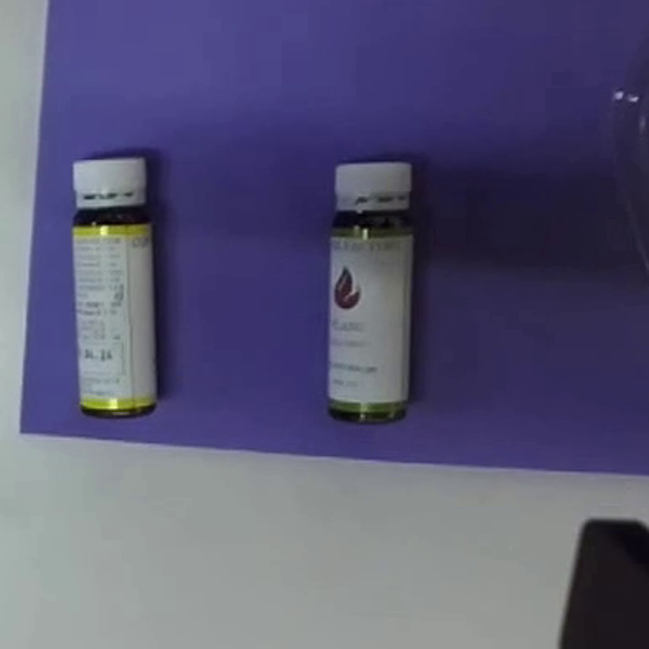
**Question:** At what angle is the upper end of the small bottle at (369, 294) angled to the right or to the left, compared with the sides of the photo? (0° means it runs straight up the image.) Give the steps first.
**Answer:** Ends: upper (374, 162); lower (363, 422)
Result: 2° to the right

